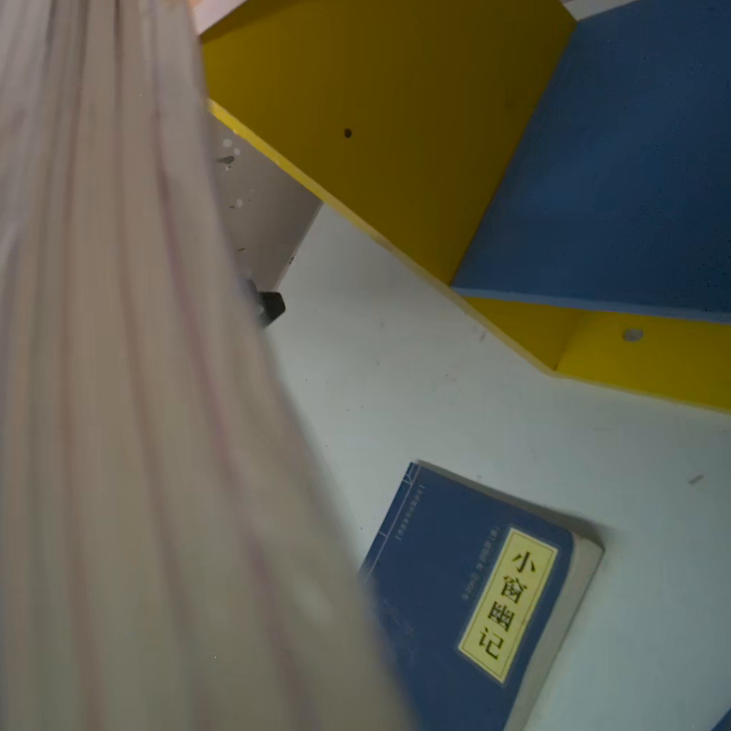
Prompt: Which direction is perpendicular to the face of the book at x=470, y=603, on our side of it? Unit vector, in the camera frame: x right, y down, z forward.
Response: (-0.60, -0.40, -0.69)

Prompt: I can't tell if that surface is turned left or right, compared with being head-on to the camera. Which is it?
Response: left

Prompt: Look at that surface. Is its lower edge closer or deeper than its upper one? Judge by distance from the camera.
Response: closer

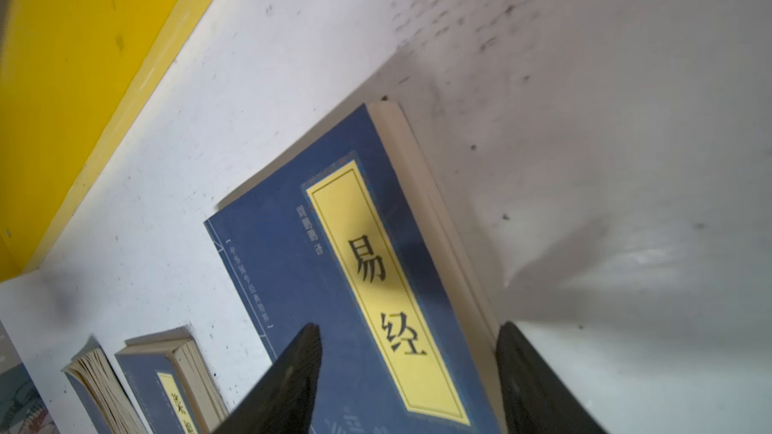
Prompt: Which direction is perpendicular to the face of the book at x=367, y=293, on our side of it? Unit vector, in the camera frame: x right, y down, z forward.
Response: (-0.54, 0.34, -0.77)

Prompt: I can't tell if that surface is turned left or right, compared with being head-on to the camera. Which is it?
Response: left

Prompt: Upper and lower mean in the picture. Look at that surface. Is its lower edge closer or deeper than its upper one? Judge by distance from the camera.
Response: deeper

